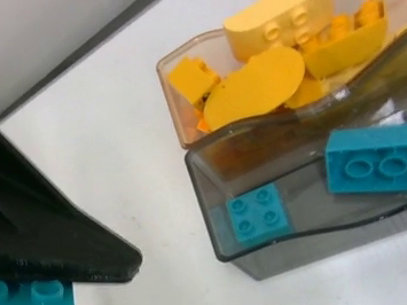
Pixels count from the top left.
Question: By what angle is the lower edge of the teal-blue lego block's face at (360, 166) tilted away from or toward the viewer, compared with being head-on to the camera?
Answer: Away from the viewer by 37°

